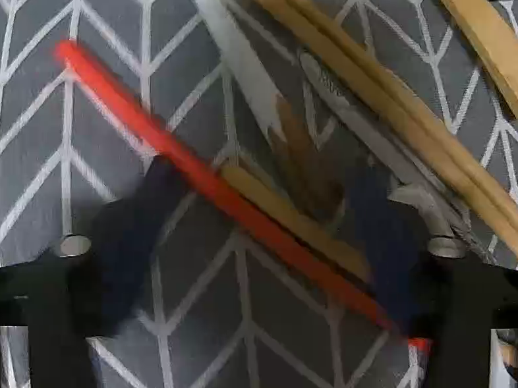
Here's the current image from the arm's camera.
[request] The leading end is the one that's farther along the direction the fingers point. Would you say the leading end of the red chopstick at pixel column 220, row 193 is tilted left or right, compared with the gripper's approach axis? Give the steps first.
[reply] Ends: left column 61, row 41; right column 395, row 325
Axis, right to left (right, down, forward): [-0.76, -0.64, -0.03]
Fingers: [-0.01, -0.55, 0.83]
Result: left
